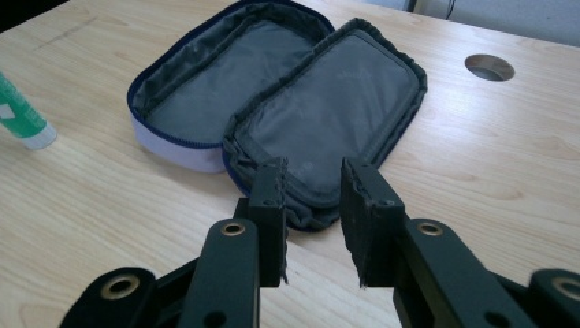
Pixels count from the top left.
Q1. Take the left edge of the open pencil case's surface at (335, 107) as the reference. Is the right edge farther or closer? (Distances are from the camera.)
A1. Farther.

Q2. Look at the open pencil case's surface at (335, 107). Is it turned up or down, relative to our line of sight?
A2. Up.

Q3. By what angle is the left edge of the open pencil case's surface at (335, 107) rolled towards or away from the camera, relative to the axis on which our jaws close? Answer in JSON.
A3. {"direction": "towards", "degrees": 14}

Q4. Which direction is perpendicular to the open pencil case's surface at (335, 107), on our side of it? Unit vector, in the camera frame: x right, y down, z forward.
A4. x=0.25, y=-0.42, z=-0.87

